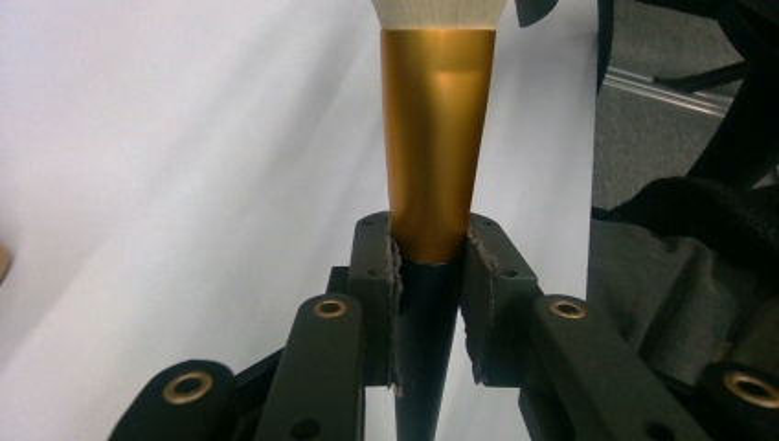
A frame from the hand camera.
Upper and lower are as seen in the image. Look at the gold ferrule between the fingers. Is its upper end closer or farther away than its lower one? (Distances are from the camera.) closer
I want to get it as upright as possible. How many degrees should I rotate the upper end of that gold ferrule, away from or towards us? turn it towards us by 33°
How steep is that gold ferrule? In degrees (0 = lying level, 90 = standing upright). 55°
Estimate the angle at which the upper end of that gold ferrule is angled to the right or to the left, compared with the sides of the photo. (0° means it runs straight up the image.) right by 2°
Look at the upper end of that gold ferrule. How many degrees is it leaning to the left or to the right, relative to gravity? left by 15°
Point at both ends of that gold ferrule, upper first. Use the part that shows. (x=436, y=30) and (x=427, y=262)
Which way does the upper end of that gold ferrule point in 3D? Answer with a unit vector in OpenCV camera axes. [-0.01, -0.89, -0.45]
